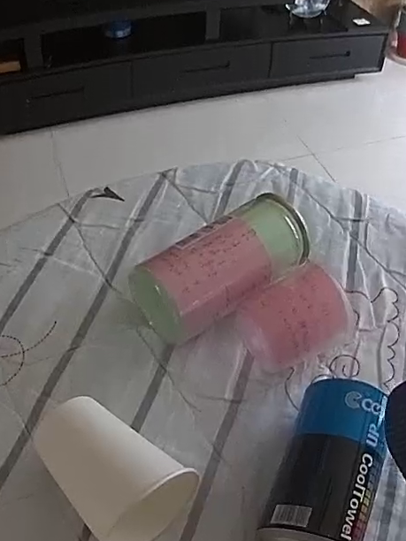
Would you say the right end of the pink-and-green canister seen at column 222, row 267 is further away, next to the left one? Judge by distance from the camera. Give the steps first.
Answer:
Ends: right column 299, row 215; left column 144, row 317
Axis, left to right (right, down, forward): [0.77, -0.49, 0.41]
Result: Yes.
